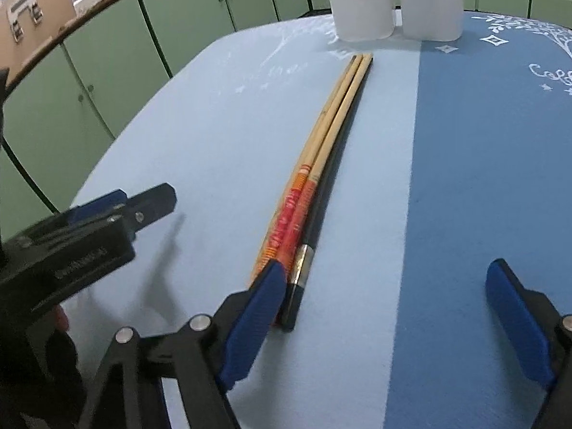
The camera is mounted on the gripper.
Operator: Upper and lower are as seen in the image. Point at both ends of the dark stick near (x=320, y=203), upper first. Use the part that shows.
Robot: (x=364, y=77) and (x=284, y=331)
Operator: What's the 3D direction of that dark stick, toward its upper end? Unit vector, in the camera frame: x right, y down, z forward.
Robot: [0.31, -0.80, 0.51]
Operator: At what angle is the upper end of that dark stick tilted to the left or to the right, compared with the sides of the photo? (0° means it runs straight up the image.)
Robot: to the right by 17°
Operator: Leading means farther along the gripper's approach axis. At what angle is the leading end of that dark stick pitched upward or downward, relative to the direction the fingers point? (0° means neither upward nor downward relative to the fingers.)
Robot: upward by 34°
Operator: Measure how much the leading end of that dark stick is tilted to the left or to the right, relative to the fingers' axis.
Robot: to the right by 8°
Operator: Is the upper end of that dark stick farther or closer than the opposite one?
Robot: farther
